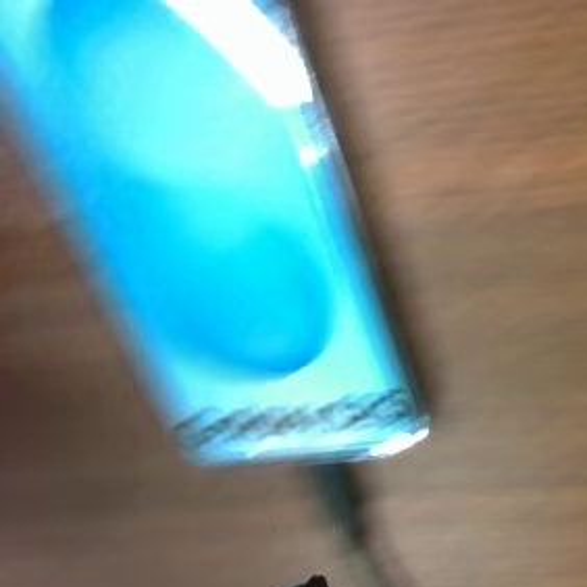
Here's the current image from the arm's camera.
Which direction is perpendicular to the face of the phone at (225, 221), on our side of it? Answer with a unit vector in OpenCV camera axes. (-0.50, 0.34, -0.80)
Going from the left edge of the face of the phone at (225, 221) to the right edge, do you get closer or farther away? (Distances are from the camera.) Closer
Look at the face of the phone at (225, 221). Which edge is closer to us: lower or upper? The upper edge
